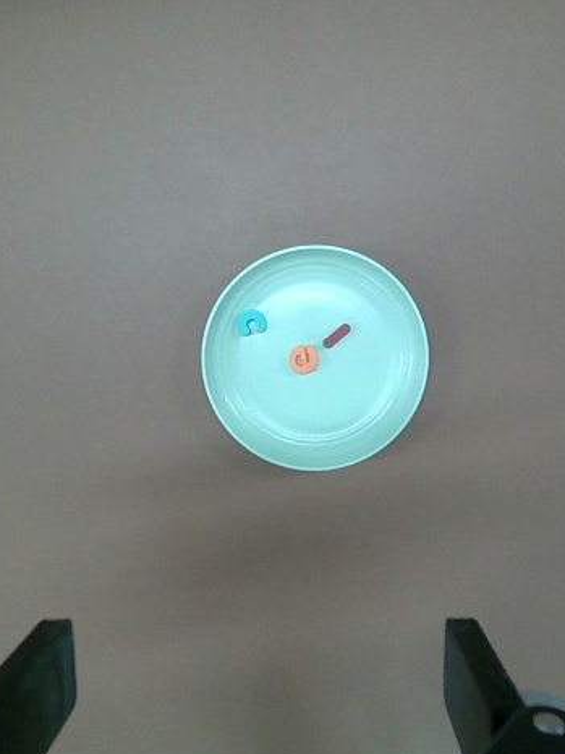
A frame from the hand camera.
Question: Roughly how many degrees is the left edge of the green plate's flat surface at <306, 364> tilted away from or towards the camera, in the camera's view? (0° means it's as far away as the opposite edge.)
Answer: towards the camera by 2 degrees

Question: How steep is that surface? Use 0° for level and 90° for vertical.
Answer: 0 degrees

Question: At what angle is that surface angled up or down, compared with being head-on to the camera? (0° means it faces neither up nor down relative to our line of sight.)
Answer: down by 6 degrees

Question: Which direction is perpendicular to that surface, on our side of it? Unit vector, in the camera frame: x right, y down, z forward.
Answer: x=0.00, y=0.12, z=-0.99

